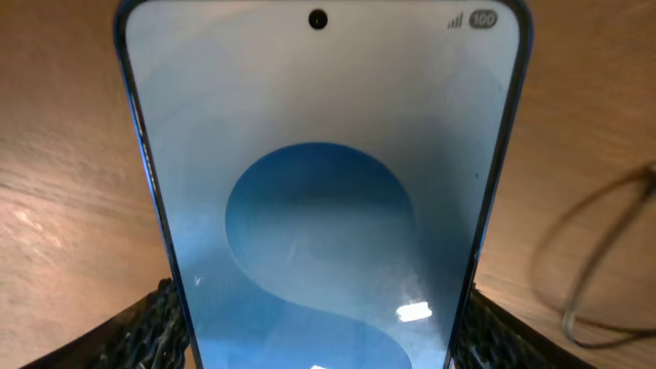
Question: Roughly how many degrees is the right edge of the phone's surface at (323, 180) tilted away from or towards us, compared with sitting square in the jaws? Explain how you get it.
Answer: Normal (right, down, forward): [-0.03, 0.39, -0.92]
Line between the fingertips: [1.00, 0.01, 0.00]
Result: 1 degree towards

